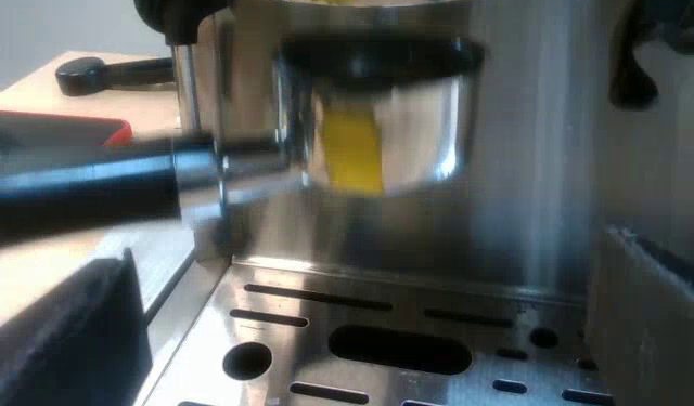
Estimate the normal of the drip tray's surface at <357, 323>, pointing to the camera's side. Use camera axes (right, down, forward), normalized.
(-0.05, -0.84, -0.53)
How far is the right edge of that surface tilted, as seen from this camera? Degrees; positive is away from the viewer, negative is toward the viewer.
-4
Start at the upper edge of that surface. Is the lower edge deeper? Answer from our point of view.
No.
